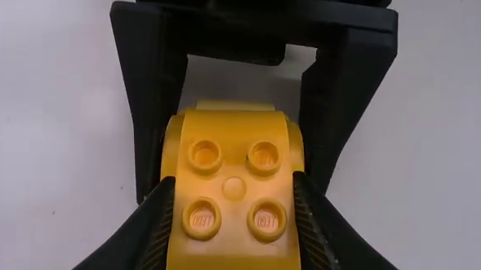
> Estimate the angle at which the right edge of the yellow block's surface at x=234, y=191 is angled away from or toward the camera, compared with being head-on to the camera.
2 deg away.
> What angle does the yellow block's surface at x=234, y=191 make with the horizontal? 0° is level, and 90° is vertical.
3 deg.
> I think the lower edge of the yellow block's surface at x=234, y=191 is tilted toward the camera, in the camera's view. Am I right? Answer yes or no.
Yes.
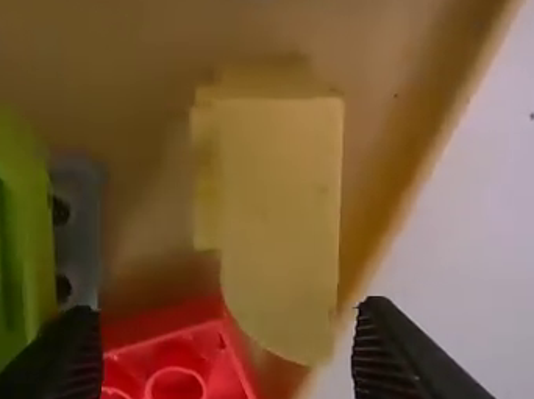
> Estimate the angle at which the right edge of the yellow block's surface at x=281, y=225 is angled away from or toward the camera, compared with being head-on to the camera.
3 deg away.
